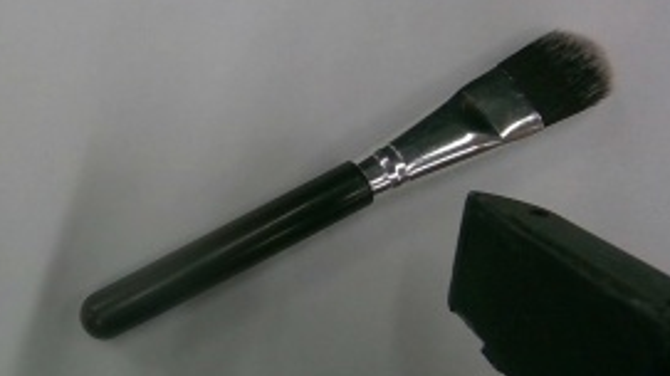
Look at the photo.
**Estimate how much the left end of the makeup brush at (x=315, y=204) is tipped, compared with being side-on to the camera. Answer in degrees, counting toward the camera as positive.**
18

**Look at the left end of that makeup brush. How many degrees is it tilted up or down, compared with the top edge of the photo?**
27 degrees down

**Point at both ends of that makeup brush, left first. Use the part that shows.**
(x=82, y=321) and (x=606, y=57)

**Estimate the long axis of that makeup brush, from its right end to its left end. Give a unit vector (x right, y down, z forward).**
x=-0.85, y=0.45, z=-0.29

